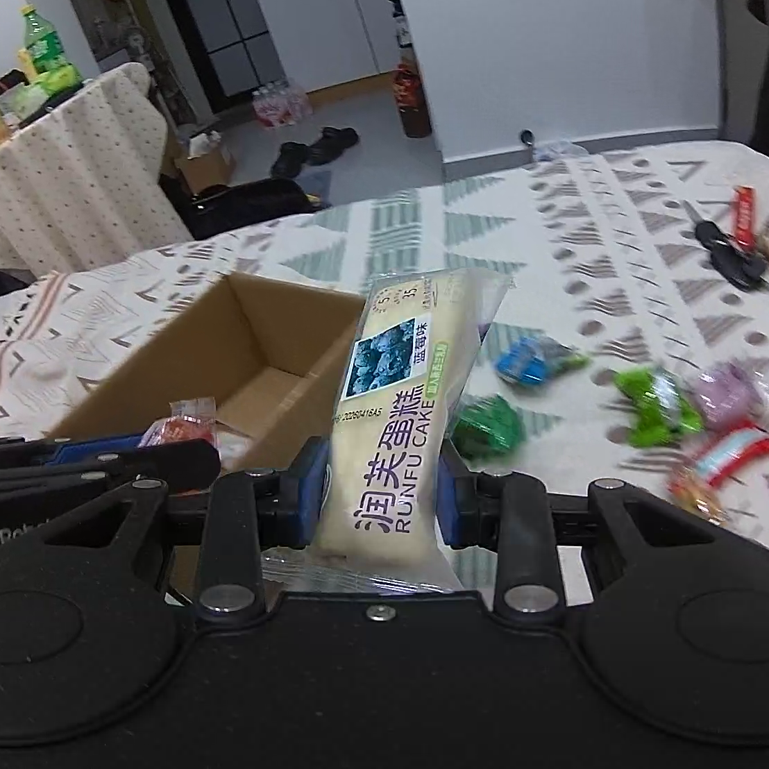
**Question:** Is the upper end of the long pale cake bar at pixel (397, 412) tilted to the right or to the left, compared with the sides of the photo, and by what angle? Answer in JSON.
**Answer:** {"direction": "right", "degrees": 15}

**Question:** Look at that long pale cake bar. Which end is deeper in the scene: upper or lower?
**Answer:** upper

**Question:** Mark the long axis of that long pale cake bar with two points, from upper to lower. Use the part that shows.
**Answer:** (436, 259) and (356, 564)

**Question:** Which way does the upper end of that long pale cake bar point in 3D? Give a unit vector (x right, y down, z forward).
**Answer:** [0.23, -0.83, 0.51]

